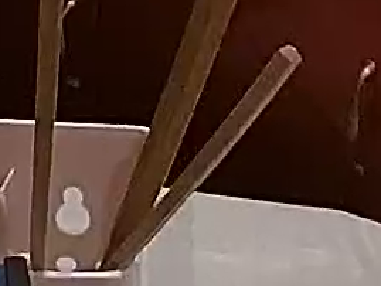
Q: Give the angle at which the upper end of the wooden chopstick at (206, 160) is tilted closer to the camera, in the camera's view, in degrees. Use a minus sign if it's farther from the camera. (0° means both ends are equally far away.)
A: 42
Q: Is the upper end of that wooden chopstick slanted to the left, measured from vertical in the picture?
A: No
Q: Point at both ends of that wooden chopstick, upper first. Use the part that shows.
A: (296, 48) and (113, 270)
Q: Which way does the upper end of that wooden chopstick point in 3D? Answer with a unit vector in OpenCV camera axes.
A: x=0.47, y=-0.59, z=-0.65
